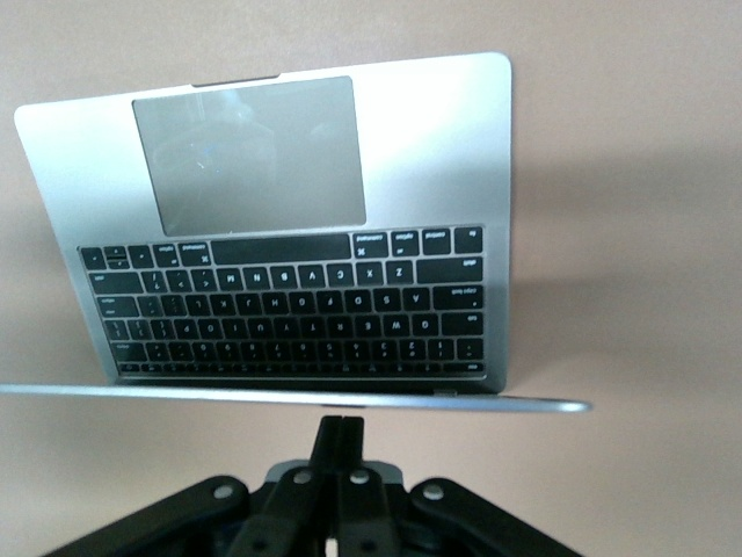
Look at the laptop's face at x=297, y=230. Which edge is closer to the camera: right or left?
Right

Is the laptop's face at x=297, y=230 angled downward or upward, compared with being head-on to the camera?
Down

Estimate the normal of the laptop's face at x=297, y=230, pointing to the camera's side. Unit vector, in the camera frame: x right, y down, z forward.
(-0.14, 0.35, -0.92)

